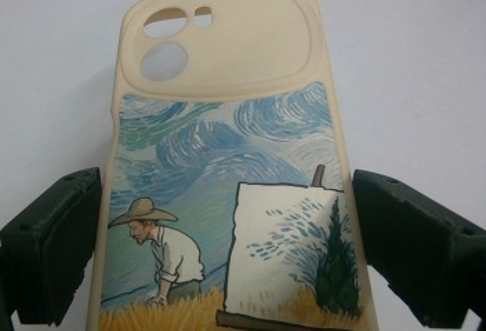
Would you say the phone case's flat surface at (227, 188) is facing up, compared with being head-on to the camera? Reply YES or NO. YES
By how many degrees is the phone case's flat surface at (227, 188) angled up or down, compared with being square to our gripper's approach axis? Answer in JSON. {"direction": "up", "degrees": 39}
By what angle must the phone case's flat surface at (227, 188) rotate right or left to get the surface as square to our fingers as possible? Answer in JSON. {"turn": "right", "degrees": 1}
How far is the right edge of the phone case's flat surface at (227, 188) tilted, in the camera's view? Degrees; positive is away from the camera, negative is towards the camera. 4
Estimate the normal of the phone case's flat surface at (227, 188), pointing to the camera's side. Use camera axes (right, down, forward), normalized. [0.12, -0.37, -0.92]
